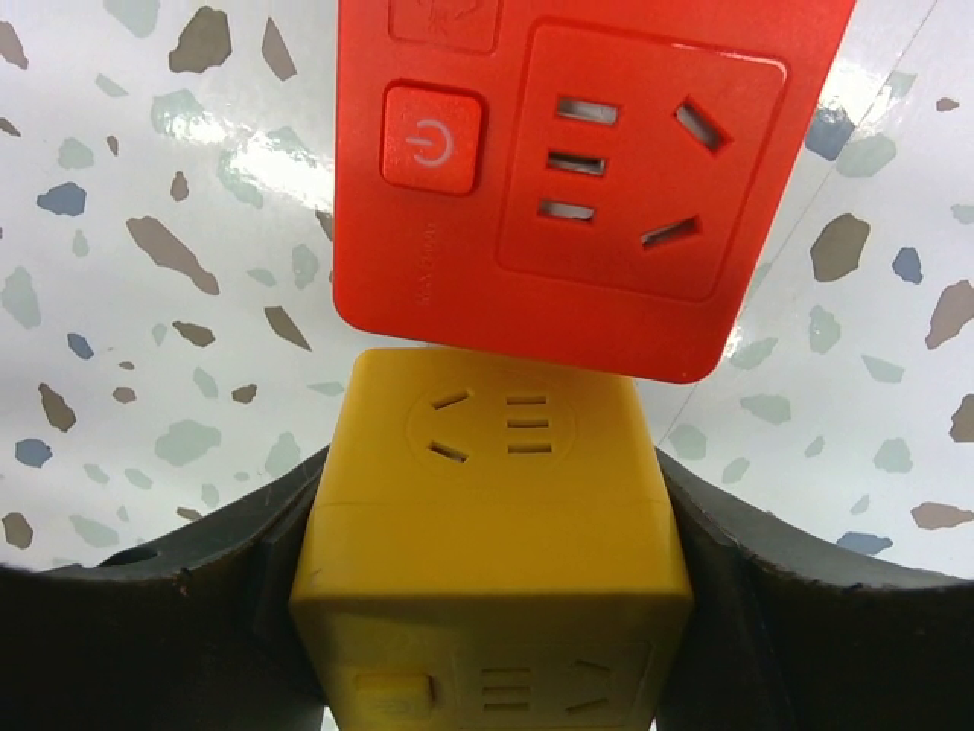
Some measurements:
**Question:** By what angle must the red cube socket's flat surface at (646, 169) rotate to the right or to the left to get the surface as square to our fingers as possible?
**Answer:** Turn it right by 4°.

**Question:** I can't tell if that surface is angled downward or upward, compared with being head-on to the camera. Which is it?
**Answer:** Down.

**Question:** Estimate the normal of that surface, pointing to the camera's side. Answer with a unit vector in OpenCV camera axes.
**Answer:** (-0.08, 0.47, -0.88)

